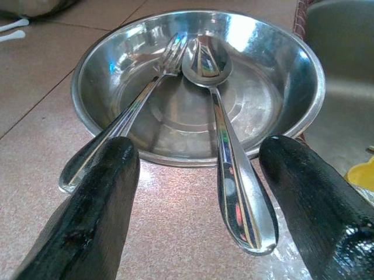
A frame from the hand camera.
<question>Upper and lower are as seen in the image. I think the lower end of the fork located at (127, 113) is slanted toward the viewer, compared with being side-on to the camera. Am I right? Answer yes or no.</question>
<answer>yes</answer>
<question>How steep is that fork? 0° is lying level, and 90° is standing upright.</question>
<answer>15 deg</answer>
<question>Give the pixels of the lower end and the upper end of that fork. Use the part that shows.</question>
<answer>(58, 189) and (192, 42)</answer>
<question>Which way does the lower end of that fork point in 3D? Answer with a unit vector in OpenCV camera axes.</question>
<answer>[-0.28, 0.60, -0.74]</answer>
